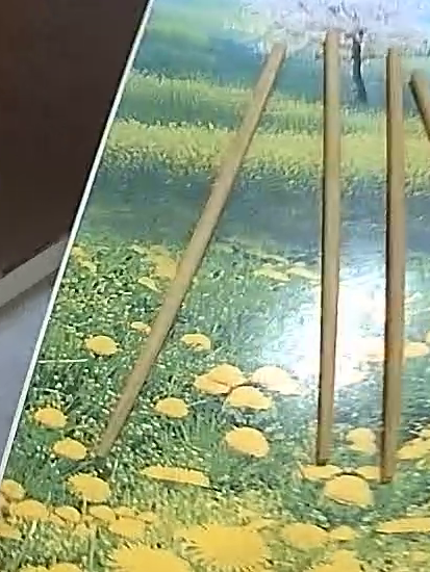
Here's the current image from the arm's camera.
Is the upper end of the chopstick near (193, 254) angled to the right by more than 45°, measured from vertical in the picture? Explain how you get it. Ends: upper (281, 44); lower (100, 456)
Result: no
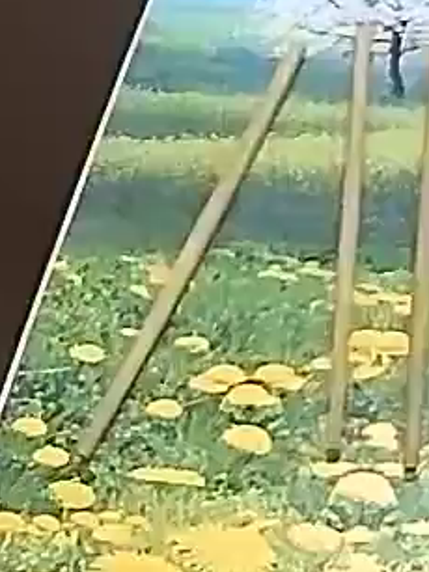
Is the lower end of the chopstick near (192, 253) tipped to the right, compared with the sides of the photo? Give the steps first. Ends: lower (83, 454); upper (300, 48)
Result: no
